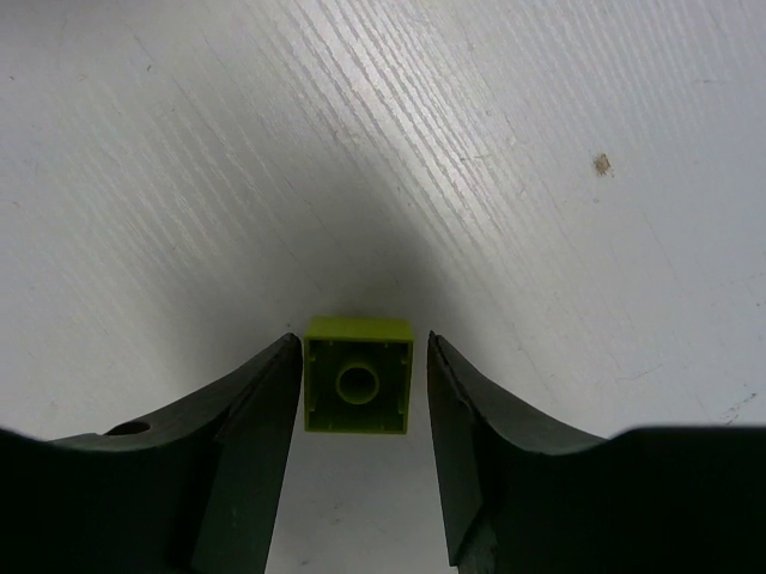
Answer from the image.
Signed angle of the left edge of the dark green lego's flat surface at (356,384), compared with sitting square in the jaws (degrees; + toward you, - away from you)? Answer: 3
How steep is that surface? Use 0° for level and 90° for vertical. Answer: 1°
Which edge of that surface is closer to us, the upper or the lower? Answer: upper
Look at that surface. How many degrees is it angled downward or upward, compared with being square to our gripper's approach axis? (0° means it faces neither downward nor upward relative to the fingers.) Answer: up by 38°
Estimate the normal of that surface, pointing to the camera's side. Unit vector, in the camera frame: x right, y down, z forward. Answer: (0.04, 0.21, -0.98)
